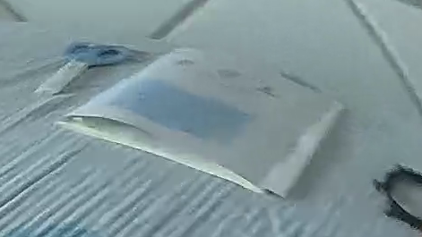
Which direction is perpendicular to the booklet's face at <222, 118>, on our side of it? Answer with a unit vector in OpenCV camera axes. [0.12, -0.86, -0.49]
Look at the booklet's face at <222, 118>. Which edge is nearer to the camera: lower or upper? the lower edge
